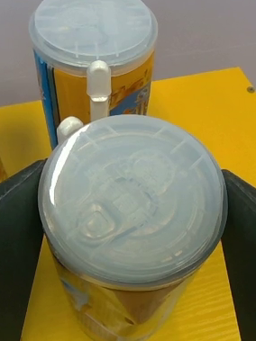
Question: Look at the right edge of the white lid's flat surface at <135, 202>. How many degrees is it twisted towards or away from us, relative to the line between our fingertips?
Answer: away from us by 3°

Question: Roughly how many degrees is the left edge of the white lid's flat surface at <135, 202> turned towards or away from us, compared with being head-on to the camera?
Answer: towards us by 3°

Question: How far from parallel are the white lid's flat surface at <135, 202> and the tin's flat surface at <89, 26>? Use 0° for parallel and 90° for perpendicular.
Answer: 1°

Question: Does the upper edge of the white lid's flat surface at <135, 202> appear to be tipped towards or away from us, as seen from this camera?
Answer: away from us

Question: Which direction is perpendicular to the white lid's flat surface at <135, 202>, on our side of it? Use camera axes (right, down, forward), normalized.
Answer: (0.03, -0.46, -0.89)

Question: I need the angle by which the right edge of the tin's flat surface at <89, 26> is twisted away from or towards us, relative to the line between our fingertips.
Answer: away from us by 3°

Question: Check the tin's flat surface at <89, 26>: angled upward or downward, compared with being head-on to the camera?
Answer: upward

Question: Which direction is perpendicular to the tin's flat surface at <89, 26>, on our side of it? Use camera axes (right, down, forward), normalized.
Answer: (0.05, -0.48, -0.88)

